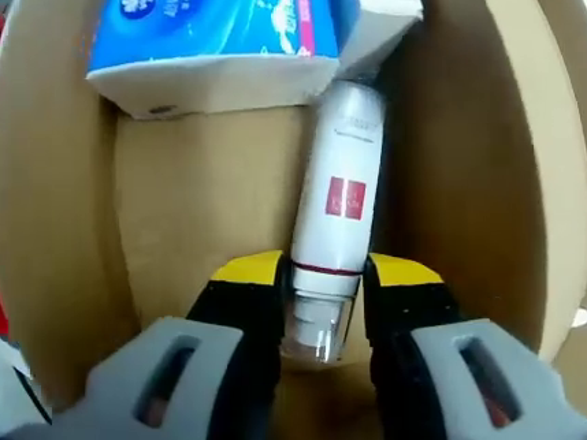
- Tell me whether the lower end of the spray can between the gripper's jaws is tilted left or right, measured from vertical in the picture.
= Left.
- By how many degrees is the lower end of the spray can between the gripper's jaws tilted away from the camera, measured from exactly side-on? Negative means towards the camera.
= 1
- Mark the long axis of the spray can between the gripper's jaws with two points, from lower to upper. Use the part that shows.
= (311,360) and (354,82)
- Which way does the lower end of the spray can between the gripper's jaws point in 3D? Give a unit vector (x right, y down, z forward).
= x=-0.16, y=0.99, z=0.02
